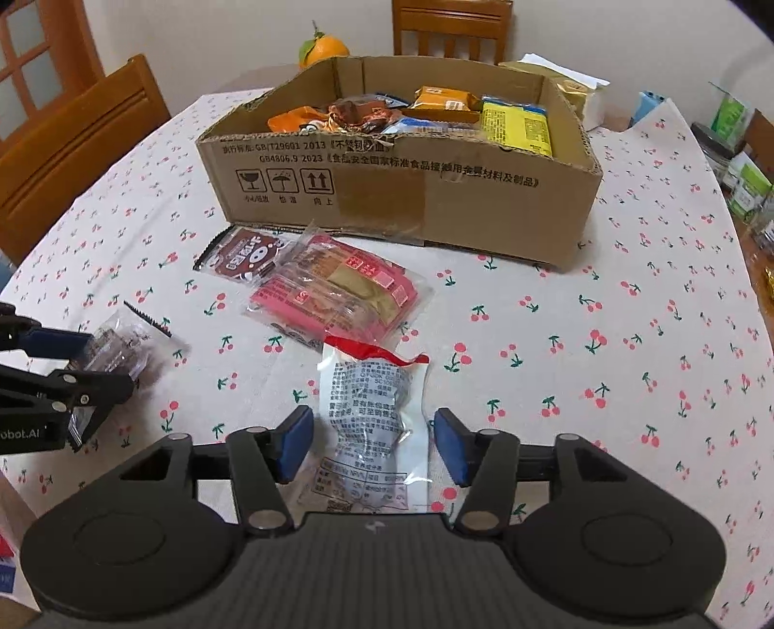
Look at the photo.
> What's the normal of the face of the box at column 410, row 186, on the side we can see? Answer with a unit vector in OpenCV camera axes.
x=-0.23, y=0.79, z=-0.57
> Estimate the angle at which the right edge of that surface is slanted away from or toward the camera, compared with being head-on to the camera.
12° toward
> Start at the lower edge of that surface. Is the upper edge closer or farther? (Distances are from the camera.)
closer
